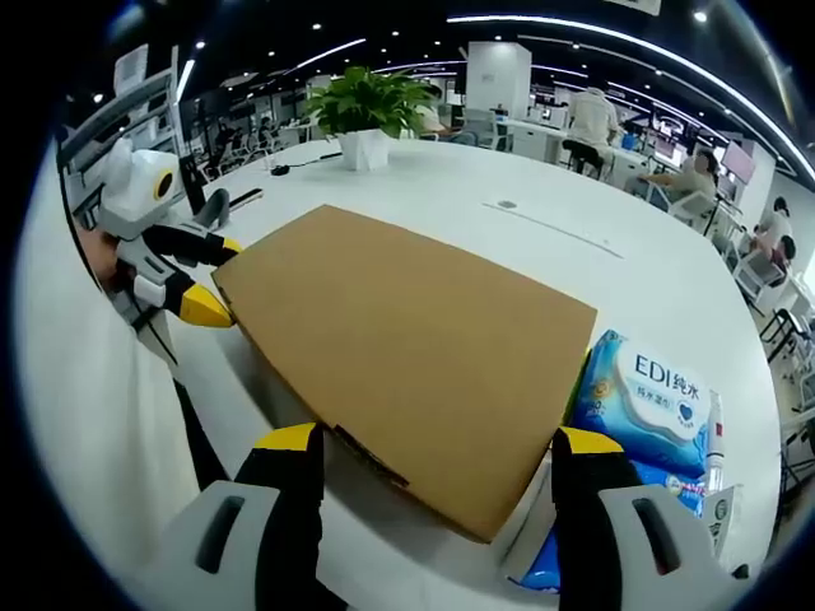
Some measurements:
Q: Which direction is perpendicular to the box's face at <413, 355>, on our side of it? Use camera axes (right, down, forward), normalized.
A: (-0.09, -0.72, -0.69)
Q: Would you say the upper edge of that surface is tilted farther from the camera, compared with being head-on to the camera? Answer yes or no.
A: Yes.
